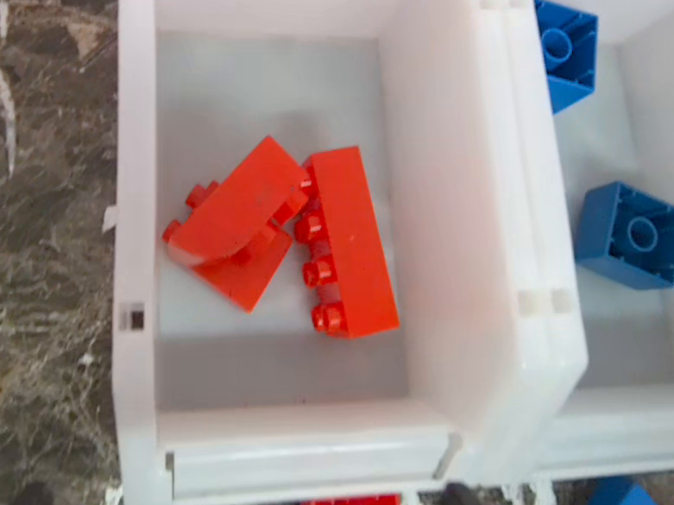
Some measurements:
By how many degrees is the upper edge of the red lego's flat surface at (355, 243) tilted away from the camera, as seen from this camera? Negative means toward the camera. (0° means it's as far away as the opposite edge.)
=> 7
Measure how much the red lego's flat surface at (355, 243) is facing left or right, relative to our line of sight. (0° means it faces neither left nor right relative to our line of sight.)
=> 17° right
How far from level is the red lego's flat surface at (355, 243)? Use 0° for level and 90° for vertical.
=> 2°
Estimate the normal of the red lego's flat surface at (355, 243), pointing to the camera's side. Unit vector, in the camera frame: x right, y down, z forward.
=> (0.26, -0.11, -0.96)
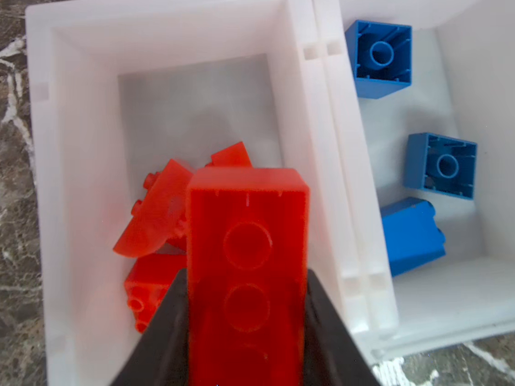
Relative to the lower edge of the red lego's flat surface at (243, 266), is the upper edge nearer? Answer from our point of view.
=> yes
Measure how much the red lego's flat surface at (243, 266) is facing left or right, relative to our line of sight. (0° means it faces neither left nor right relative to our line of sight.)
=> 3° right
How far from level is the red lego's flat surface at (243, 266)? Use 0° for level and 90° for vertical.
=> 13°
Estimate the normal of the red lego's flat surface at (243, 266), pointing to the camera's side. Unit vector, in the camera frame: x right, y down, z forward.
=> (0.09, 0.33, -0.94)
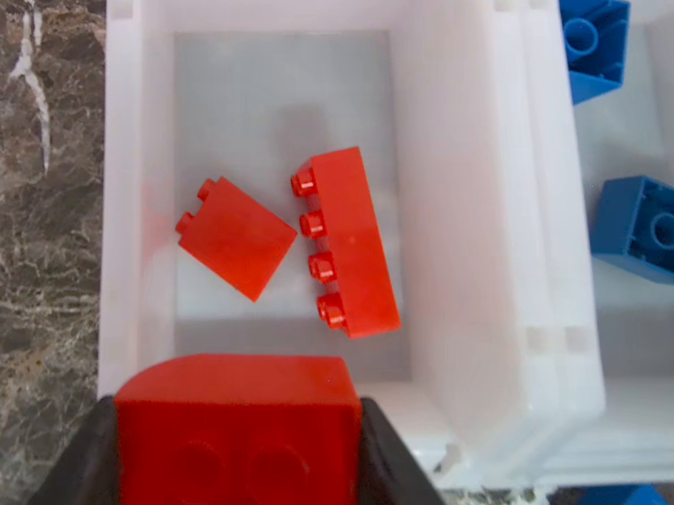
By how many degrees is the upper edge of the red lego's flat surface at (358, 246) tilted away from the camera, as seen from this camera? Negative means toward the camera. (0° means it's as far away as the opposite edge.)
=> -3
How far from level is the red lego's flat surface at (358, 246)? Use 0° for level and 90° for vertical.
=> 2°
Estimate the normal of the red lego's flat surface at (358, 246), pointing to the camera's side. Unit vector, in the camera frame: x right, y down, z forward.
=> (0.20, 0.06, -0.98)
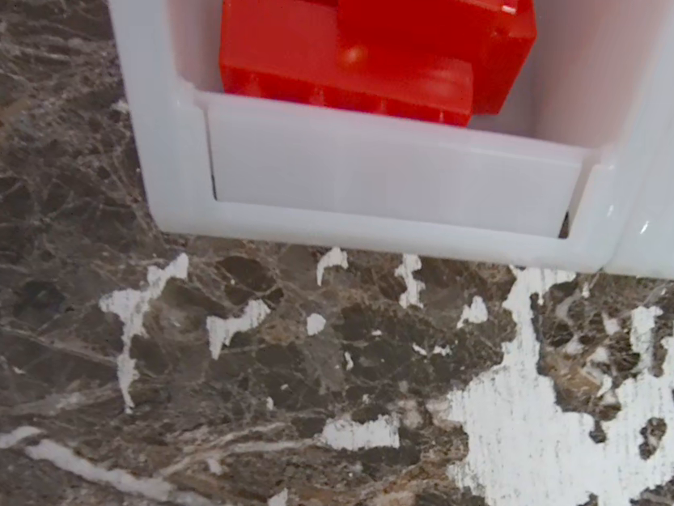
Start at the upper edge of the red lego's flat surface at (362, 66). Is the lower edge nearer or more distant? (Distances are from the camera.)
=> nearer
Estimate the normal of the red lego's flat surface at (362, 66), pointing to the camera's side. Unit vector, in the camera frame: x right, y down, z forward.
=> (0.05, -0.32, -0.95)
